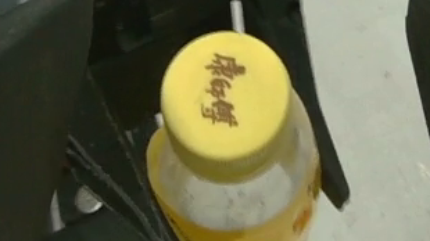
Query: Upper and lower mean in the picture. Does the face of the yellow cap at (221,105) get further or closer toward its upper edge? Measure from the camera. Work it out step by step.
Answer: Normal (right, down, forward): (-0.11, -0.16, -0.98)
Result: further
